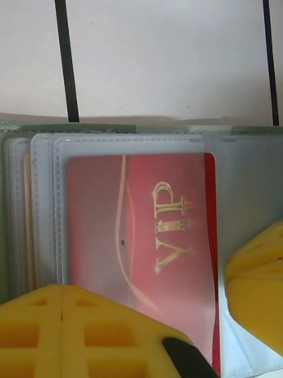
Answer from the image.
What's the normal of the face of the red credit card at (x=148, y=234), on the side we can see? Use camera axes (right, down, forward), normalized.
(0.55, 0.02, -0.83)
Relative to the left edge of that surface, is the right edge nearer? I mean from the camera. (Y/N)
N
